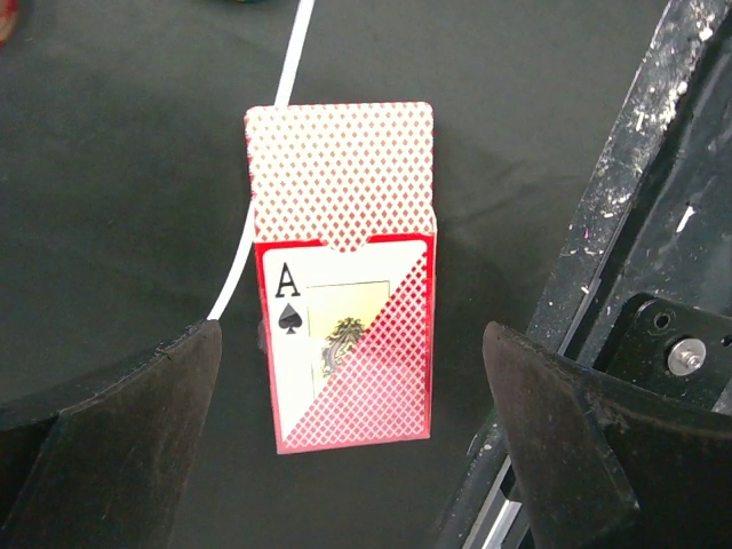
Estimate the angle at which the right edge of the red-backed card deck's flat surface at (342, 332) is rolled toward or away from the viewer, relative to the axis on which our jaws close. 6° away
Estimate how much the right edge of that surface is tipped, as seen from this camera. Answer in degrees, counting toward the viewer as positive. -5
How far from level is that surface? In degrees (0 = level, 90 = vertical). 3°
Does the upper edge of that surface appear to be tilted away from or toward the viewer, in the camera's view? toward
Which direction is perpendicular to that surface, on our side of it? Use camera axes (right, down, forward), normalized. (0.13, 0.25, -0.96)
